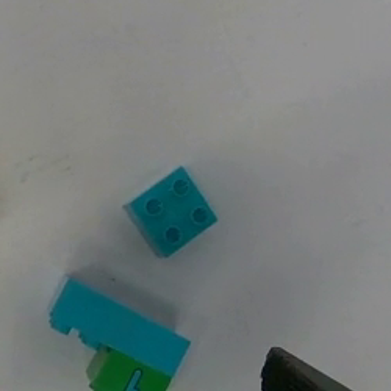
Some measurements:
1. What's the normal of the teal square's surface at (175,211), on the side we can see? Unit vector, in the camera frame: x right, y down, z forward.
x=0.27, y=-0.08, z=-0.96
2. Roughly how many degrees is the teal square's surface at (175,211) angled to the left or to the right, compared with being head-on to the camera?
to the right by 14 deg
